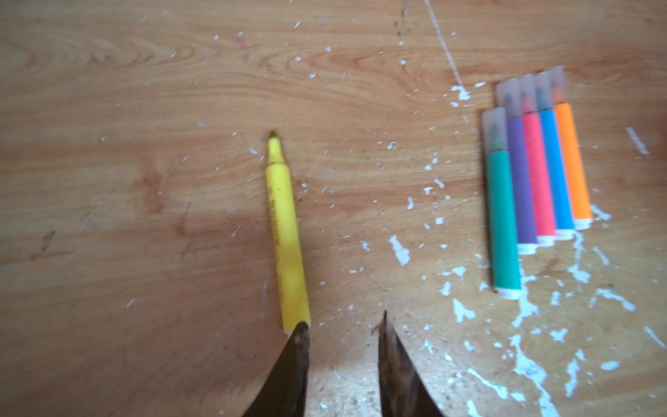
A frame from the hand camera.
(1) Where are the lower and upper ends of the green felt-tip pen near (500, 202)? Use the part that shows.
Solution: (507, 299) and (494, 108)
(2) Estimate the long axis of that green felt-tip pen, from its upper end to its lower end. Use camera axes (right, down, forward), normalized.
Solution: (-0.11, 0.97, -0.23)
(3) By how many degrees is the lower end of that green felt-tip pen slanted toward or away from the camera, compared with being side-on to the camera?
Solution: 17 degrees toward
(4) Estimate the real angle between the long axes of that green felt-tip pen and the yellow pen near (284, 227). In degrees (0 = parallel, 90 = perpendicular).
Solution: 17 degrees
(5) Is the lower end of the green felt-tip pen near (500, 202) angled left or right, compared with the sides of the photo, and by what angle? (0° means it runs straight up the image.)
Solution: 4 degrees right
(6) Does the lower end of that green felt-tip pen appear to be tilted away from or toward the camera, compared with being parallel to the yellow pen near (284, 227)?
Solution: Toward
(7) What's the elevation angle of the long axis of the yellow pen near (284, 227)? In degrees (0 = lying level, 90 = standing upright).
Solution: 0 degrees
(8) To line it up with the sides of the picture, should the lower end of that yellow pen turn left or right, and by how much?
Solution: Turn it 8 degrees left
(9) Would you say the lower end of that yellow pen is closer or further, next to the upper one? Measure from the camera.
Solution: Closer
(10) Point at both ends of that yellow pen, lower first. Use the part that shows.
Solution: (298, 330) and (271, 130)
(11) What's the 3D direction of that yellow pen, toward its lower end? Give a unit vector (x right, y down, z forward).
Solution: (0.19, 0.96, -0.19)
